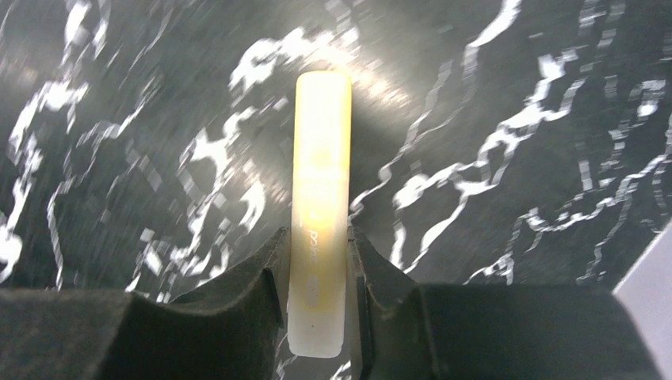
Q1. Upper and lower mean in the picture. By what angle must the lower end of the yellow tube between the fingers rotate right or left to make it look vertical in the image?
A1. Turn it 2 deg right

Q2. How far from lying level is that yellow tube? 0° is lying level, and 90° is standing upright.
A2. 14 deg

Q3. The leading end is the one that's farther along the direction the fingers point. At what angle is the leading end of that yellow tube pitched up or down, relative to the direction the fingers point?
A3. 39 deg up

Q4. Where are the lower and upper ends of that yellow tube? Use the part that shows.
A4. (317, 357) and (324, 71)

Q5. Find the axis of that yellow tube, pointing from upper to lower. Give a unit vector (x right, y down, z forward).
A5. (-0.03, 1.00, -0.02)

